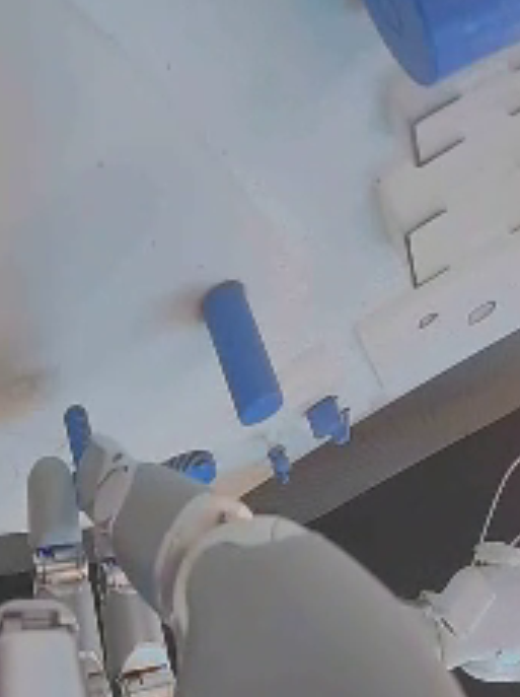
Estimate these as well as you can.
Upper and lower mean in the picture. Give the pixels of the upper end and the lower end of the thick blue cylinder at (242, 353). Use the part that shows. (216, 286) and (266, 419)
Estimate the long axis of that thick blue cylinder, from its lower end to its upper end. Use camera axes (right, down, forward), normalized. [-0.37, -0.78, 0.51]
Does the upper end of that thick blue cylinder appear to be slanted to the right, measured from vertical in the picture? No
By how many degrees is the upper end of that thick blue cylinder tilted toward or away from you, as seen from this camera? Away from me by 32°
